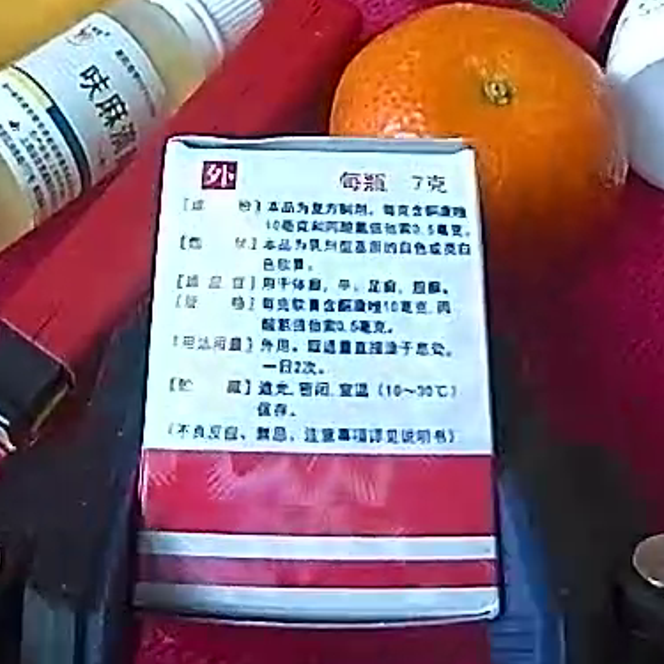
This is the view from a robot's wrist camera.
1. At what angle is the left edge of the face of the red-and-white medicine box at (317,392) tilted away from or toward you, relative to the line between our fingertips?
0 deg
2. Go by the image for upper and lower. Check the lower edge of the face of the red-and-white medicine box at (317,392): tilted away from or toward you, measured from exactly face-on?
toward
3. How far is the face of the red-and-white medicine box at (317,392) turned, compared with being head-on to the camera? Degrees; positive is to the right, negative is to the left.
2
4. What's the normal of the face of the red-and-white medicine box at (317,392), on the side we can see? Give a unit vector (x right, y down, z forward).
[0.04, -0.37, -0.93]
